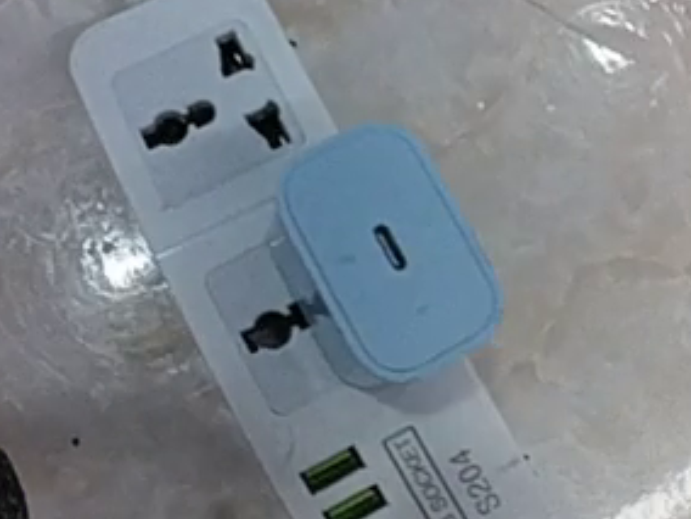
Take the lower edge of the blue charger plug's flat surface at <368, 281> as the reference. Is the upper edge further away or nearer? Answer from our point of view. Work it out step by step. Normal (right, down, forward): x=0.07, y=-0.17, z=-0.98
Result: further away
